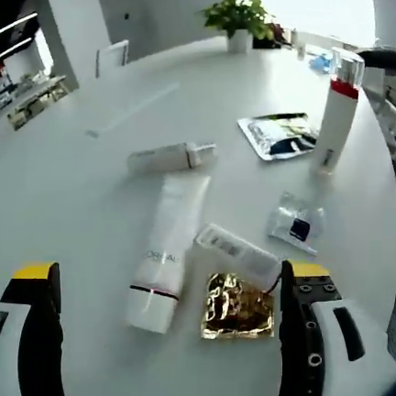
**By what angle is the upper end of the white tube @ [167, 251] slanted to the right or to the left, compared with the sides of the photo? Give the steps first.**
Ends: upper [189, 171]; lower [142, 328]
Result: Right by 17°.

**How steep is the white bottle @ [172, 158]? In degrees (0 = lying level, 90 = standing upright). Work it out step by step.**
Ends: left [127, 166]; right [216, 150]
Axis, right to left (right, down, forward): (-0.99, 0.16, -0.04)
Up: (-0.08, -0.61, -0.79)
Result: 1°.

